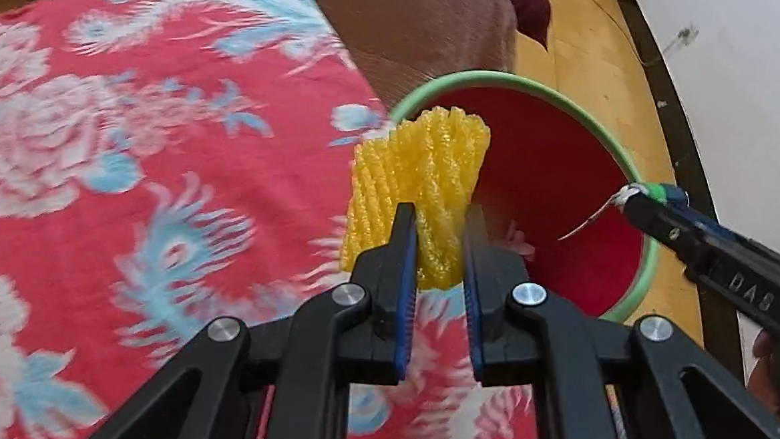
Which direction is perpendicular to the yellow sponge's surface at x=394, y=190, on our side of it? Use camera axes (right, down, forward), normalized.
[-0.66, -0.17, -0.73]
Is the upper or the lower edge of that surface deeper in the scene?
upper
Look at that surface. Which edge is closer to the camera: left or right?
right
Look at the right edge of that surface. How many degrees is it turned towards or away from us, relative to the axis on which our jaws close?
towards by 35 deg
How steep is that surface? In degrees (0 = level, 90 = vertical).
56 deg
